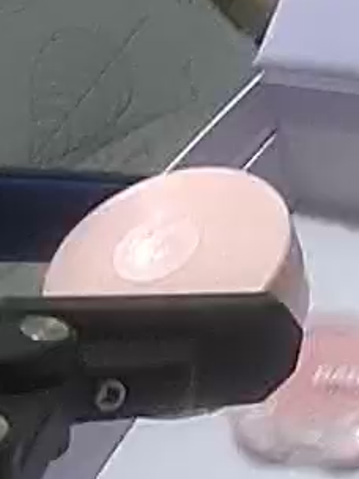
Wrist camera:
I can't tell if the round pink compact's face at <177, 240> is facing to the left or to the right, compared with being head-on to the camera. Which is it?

To the left.

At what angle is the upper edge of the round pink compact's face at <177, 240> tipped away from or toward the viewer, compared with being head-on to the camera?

49° away from the viewer.

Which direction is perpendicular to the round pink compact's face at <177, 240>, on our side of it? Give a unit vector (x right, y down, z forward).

(-0.34, -0.71, -0.62)

